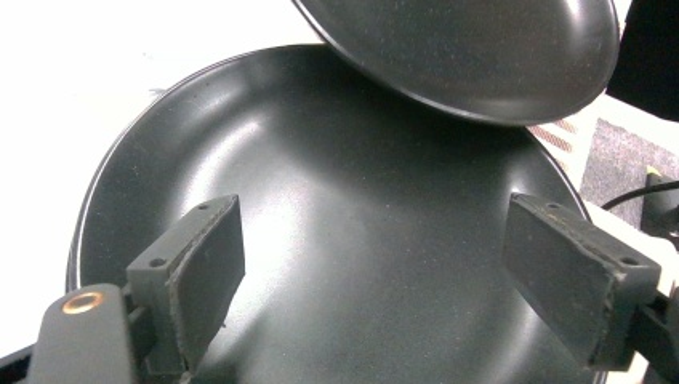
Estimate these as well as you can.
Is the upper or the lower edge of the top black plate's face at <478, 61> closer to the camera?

The lower edge

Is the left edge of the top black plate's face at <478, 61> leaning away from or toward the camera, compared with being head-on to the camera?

Toward the camera

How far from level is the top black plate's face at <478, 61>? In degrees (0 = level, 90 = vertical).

6°

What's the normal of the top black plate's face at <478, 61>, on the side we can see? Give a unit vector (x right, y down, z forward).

x=0.21, y=-0.45, z=-0.87

